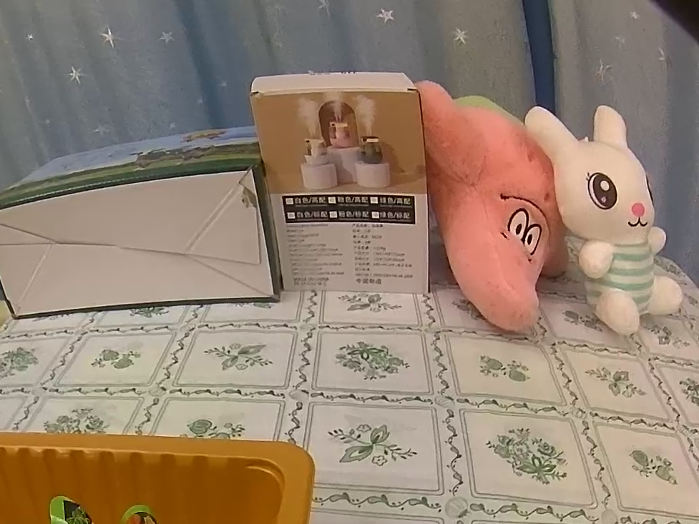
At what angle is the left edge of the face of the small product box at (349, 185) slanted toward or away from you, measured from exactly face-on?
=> toward by 1°
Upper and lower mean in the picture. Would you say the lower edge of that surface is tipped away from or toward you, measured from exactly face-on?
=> away
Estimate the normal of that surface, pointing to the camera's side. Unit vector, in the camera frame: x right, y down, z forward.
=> x=0.01, y=0.39, z=-0.92
